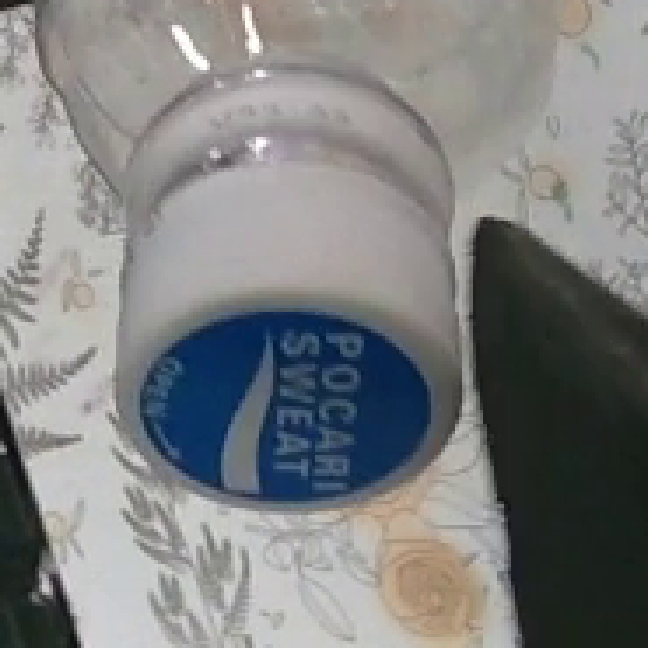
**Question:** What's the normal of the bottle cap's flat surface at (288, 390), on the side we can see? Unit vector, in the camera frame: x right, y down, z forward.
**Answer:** x=-0.05, y=0.64, z=-0.77

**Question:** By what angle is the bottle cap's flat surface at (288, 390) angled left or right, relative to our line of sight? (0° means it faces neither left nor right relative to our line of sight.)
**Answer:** Left by 5 degrees

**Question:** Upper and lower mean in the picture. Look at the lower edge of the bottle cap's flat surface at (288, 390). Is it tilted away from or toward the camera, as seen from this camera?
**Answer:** Away from the camera

